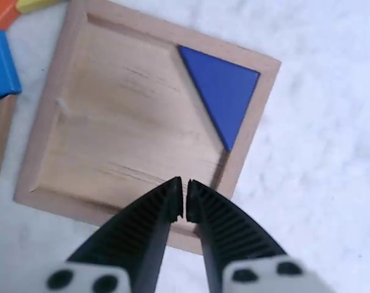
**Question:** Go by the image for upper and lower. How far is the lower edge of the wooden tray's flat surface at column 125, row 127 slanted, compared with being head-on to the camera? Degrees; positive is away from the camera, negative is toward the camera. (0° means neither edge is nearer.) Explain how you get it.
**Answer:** Normal (right, down, forward): (-0.05, 0.10, -0.99)
Result: 2

